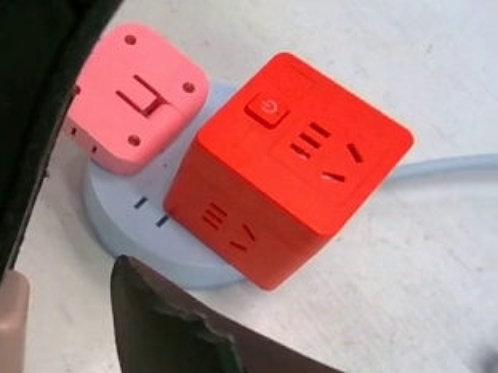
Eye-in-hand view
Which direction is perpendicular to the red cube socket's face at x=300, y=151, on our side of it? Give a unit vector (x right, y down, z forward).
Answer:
[0.30, -0.45, -0.84]
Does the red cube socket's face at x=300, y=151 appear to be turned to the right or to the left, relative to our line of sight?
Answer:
Right.
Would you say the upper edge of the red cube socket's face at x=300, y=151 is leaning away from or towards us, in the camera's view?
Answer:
Away.
